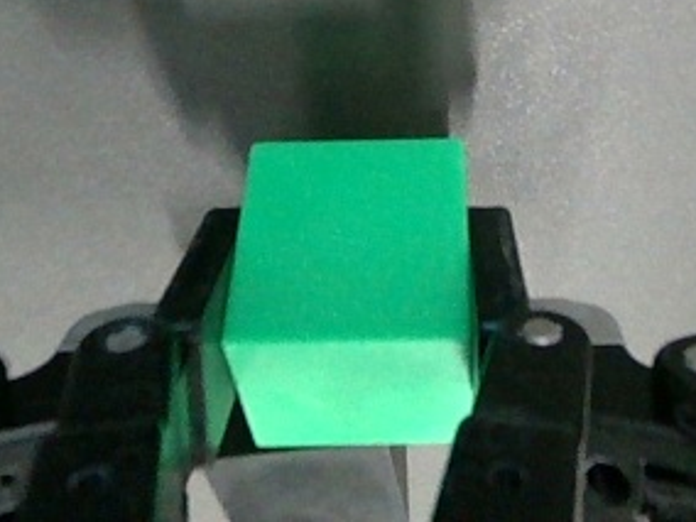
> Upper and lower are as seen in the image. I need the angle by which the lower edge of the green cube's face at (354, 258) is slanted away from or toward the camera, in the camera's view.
toward by 30 degrees
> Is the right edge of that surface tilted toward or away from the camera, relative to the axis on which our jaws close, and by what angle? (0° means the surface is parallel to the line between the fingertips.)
away by 1 degree
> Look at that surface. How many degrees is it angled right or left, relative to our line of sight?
left by 3 degrees
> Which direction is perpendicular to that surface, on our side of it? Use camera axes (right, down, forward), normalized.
x=-0.05, y=-0.50, z=-0.87
